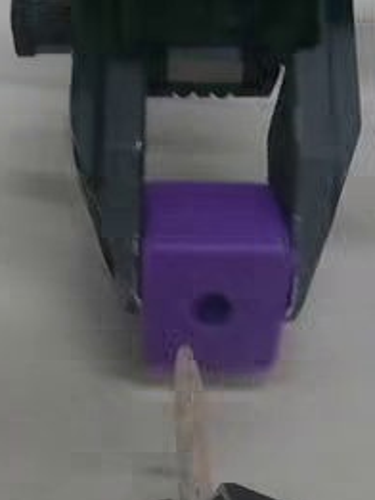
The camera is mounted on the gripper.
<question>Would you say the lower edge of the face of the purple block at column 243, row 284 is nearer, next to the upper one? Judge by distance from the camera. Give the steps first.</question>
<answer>Normal (right, down, forward): [0.04, 0.48, -0.88]
Result: No.</answer>
